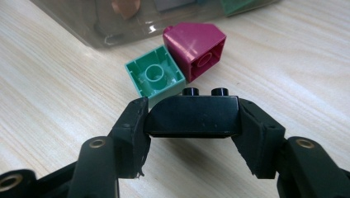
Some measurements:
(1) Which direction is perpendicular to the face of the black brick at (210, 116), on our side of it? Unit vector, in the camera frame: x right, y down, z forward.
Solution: x=0.15, y=-0.34, z=-0.93
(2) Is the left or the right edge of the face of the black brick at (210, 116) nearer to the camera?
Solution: The left edge.
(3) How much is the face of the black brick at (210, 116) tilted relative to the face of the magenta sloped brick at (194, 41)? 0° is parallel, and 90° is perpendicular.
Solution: 14 degrees.
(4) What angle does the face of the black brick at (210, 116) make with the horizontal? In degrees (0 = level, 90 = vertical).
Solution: 14 degrees.
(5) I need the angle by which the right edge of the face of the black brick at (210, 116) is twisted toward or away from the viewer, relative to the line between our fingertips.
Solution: Away from the viewer by 8 degrees.
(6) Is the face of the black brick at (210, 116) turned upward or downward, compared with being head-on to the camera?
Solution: Upward.
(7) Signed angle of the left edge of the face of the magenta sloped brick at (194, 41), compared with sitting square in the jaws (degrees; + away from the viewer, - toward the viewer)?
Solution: 6
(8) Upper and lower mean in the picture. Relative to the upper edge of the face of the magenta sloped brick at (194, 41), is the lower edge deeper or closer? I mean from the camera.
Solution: Closer.
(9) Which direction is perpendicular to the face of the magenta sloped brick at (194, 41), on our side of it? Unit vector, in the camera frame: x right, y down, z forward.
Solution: x=-0.09, y=-0.30, z=-0.95
